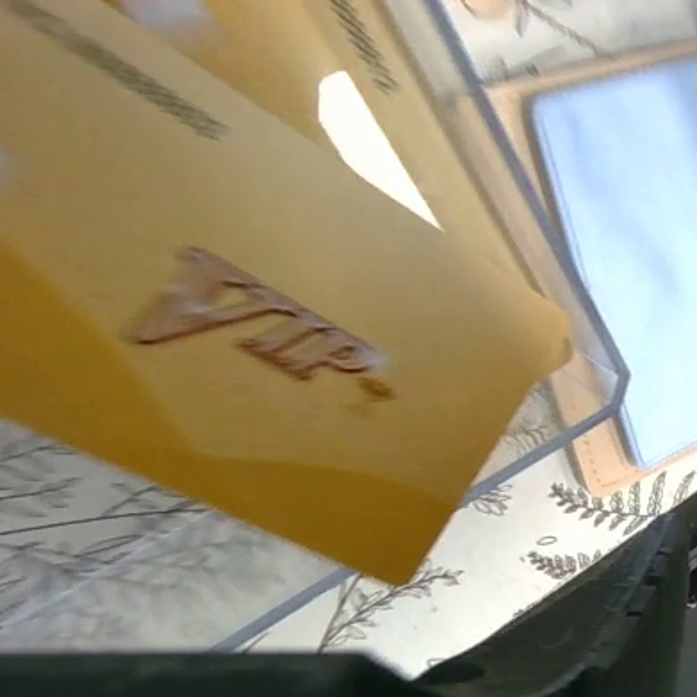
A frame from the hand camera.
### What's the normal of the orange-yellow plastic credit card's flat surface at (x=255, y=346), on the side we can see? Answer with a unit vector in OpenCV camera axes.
x=-0.05, y=-0.10, z=-0.99

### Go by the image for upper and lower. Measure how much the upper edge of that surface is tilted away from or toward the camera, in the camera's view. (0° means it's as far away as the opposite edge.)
6 deg away from the camera.

